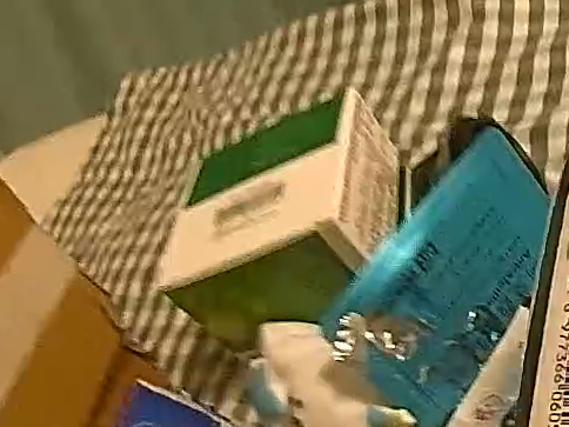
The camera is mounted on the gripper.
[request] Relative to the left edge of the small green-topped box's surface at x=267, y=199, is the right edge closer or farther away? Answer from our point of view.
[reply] closer
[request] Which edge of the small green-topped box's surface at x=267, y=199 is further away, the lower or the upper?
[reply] the upper edge
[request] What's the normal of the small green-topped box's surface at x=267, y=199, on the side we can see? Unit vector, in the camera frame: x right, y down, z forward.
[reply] [-0.57, -0.60, -0.56]
